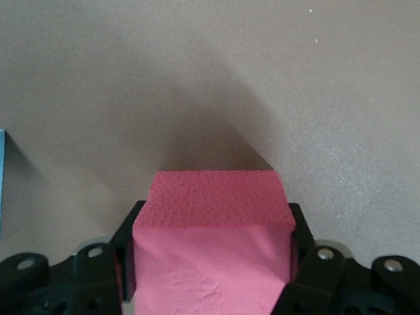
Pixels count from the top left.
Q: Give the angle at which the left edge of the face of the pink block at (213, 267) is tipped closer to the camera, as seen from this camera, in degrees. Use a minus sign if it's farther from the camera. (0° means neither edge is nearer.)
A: 2
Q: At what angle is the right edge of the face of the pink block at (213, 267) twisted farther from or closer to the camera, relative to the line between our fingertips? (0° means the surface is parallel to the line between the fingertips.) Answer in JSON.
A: {"direction": "farther", "degrees": 5}
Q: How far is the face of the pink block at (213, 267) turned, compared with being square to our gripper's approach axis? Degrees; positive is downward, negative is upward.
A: 1
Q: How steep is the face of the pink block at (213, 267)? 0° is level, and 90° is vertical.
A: 2 degrees
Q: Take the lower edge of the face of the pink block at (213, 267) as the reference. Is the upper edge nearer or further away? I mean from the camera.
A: nearer
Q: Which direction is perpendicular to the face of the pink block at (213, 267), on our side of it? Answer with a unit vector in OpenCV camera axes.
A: (0.01, 0.27, -0.96)
